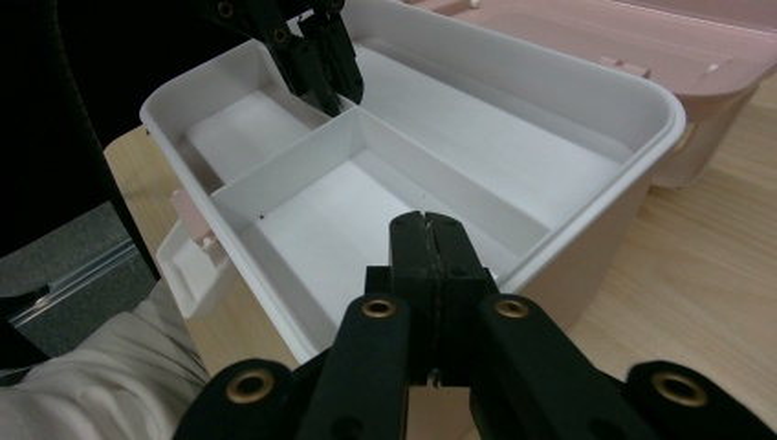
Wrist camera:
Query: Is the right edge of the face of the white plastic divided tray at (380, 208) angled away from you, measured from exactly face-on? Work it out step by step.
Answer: Normal (right, down, forward): x=-0.17, y=-0.64, z=-0.75
Result: No
